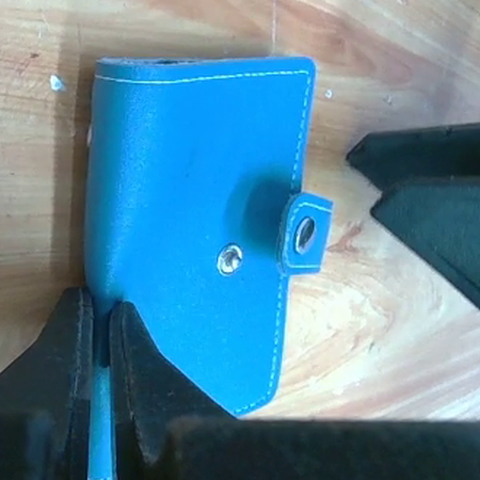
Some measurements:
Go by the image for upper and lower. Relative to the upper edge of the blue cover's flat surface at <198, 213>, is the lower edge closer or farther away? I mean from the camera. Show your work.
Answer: Normal (right, down, forward): [0.76, 0.32, -0.57]
Result: farther away
